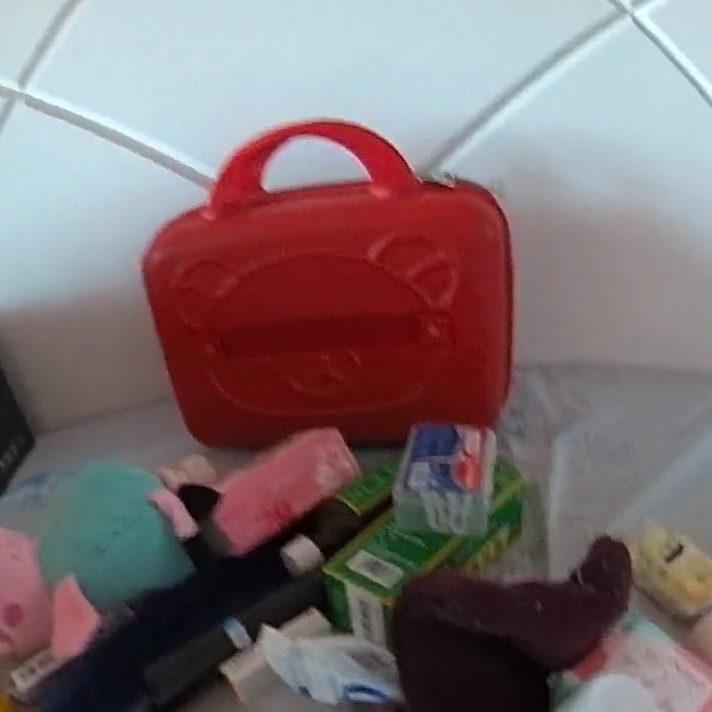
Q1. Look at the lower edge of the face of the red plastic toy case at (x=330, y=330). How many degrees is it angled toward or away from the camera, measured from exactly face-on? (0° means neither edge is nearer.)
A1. 19° away

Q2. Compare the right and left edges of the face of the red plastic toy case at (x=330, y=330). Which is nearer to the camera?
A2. Right

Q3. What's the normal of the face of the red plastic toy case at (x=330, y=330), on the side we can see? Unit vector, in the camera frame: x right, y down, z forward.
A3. [-0.15, 0.36, -0.92]

